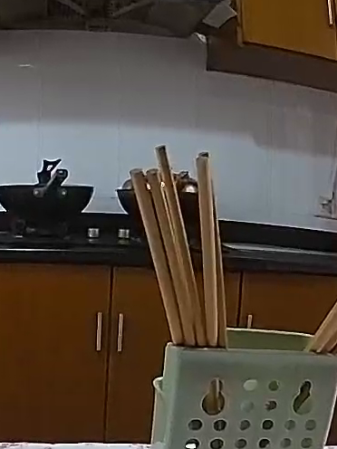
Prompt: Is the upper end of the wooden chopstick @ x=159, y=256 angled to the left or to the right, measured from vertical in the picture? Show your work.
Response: Ends: upper x=135, y=169; lower x=180, y=345
Result: left

